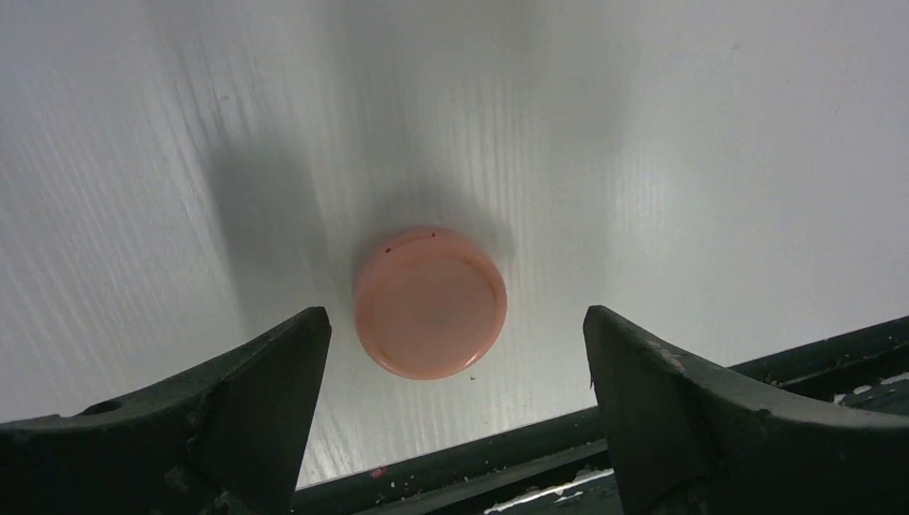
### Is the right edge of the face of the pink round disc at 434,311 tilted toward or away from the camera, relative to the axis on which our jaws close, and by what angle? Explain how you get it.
Normal (right, down, forward): [0.26, 0.28, -0.93]
Line between the fingertips: [1.00, -0.01, -0.01]
Result: 15° away.

